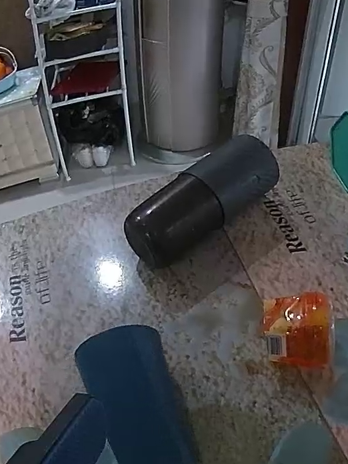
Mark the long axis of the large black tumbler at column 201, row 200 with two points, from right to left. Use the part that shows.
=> column 269, row 149 and column 135, row 253
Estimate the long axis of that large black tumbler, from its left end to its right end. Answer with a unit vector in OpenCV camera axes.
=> [0.74, -0.59, 0.33]
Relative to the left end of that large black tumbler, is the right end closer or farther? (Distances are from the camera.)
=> farther
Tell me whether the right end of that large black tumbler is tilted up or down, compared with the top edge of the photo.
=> up
